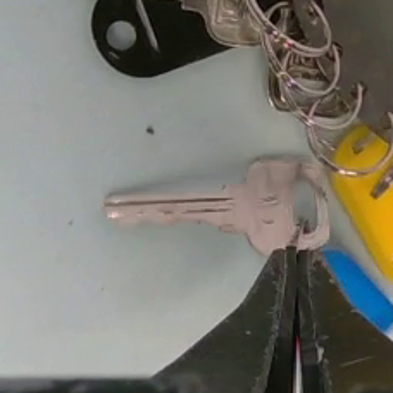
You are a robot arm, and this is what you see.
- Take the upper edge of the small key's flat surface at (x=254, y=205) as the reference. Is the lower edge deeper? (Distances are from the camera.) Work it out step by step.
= Normal (right, down, forward): [0.06, 0.19, -0.98]
Result: Yes.
